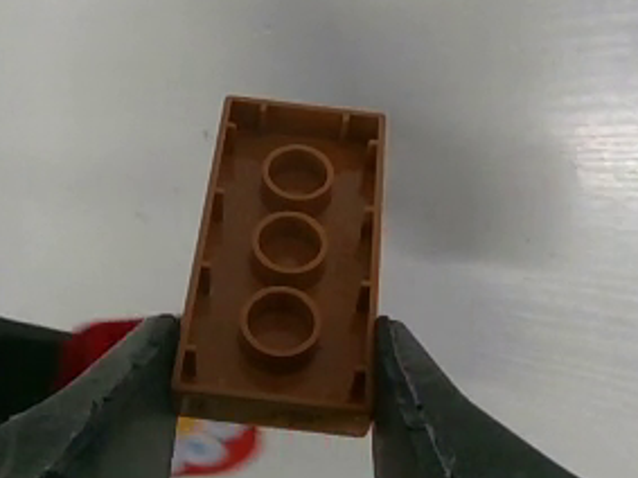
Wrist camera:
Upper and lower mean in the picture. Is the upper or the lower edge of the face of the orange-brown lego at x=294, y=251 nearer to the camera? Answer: lower
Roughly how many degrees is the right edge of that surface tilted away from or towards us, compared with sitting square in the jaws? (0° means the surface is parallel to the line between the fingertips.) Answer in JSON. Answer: {"direction": "away", "degrees": 4}
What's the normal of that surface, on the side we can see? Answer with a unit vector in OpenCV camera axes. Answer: x=0.06, y=-0.55, z=-0.83
